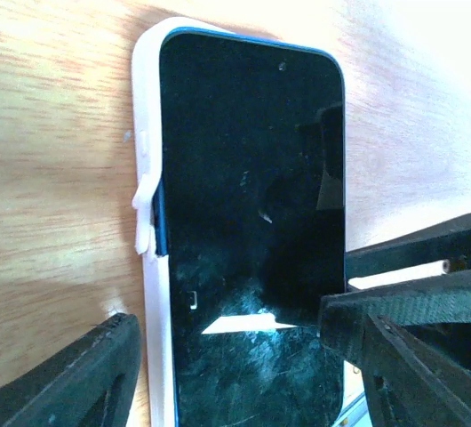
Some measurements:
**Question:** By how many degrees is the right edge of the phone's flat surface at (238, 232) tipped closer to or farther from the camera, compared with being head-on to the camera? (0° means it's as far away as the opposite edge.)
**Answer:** 35 degrees farther from the camera

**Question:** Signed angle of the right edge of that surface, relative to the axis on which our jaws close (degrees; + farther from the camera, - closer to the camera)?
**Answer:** 37

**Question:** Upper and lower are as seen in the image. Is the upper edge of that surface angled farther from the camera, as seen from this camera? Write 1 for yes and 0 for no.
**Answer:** 0

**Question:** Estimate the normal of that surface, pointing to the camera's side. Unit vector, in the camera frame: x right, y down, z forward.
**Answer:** [0.56, 0.09, -0.82]

